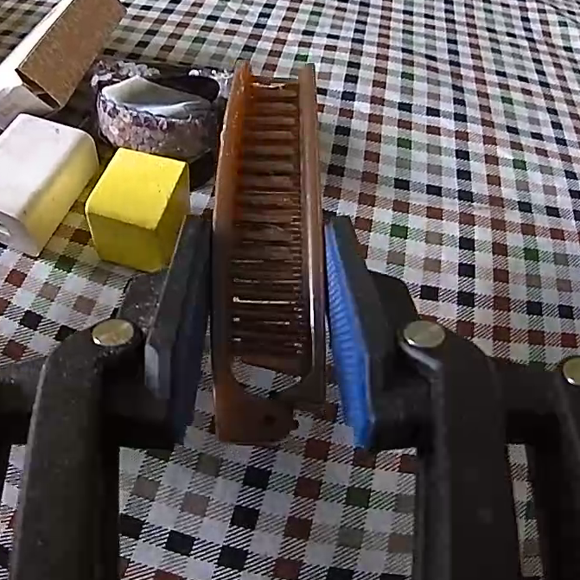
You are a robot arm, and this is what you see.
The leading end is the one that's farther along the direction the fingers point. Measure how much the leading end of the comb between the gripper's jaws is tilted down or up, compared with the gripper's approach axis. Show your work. Ends: upper (269, 63); lower (269, 445)
Axis, lower to upper (right, down, forward): (-0.02, -0.96, 0.27)
Fingers: (-0.05, -0.59, 0.81)
Result: 38° up
